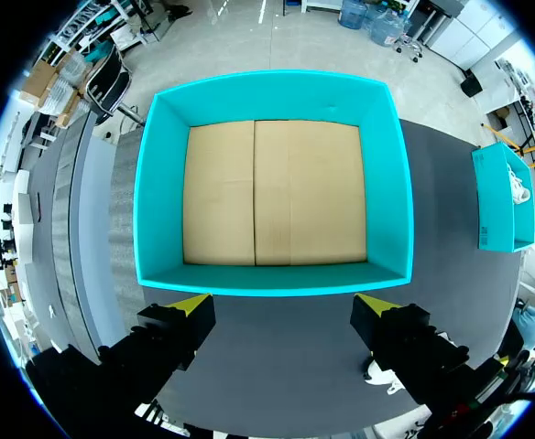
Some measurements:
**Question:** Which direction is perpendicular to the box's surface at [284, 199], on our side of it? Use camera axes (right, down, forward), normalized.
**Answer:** x=-0.06, y=-0.03, z=-1.00

